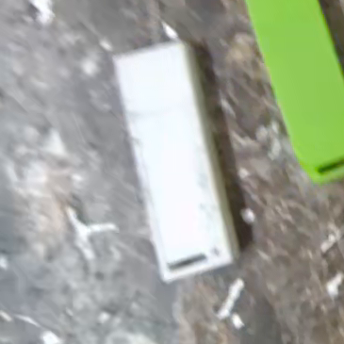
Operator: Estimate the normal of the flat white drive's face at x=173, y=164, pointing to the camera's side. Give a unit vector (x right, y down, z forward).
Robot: [-0.34, 0.10, -0.94]
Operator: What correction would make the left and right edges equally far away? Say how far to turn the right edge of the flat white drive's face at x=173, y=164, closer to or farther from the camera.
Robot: turn it farther from the camera by 20 deg
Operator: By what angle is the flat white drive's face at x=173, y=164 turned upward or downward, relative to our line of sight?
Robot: down by 5 deg
